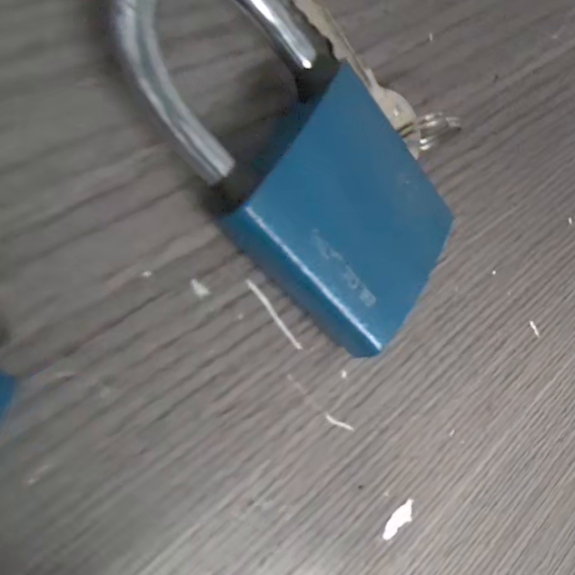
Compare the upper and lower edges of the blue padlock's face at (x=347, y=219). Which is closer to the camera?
The lower edge.
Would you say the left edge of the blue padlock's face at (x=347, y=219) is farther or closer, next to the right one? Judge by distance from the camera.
Closer.
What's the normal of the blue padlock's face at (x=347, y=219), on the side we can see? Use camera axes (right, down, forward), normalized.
x=0.50, y=-0.13, z=-0.85
